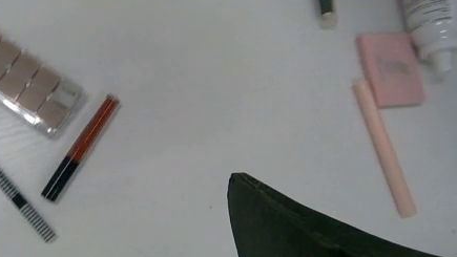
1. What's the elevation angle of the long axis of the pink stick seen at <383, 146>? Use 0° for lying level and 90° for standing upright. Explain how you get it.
Ends: upper <358, 80>; lower <409, 217>
Axis, lower to upper (right, down, forward): x=-0.29, y=-0.95, z=0.11
Up: x=0.37, y=-0.23, z=-0.90
Result: 1 deg
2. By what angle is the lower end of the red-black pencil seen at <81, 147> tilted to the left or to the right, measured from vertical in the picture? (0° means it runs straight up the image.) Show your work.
Ends: lower <46, 198>; upper <115, 97>
Result: left by 35 deg
